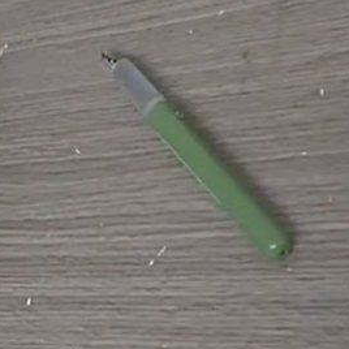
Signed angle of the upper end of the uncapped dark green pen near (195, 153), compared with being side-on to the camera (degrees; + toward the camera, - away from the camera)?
-38
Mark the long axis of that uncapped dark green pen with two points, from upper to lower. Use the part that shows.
(105, 51) and (285, 256)
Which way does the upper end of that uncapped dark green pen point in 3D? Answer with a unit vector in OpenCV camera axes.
[-0.53, -0.60, 0.60]
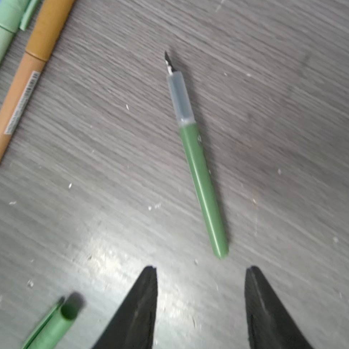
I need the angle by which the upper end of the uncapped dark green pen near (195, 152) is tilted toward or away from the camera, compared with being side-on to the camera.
toward by 5 degrees
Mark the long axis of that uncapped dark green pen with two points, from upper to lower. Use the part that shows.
(167, 50) and (223, 258)
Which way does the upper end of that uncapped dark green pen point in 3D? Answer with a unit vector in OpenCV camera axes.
[-0.28, -0.95, -0.13]
